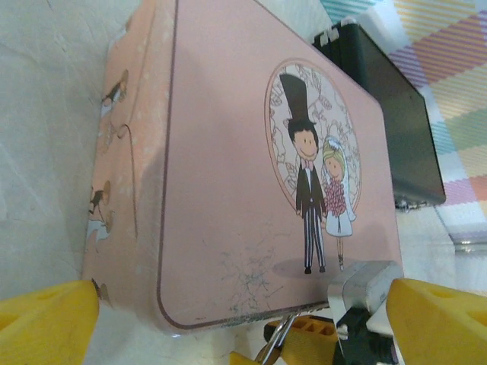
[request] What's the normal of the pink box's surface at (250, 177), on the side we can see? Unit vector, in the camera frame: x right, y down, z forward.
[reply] [0.70, -0.17, -0.70]
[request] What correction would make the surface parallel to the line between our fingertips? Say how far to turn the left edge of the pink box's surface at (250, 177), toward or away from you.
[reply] turn it away from me by 44 deg
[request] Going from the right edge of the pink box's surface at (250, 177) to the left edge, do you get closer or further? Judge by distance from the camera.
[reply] closer
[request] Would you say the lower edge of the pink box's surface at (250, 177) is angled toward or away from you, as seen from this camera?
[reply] toward me
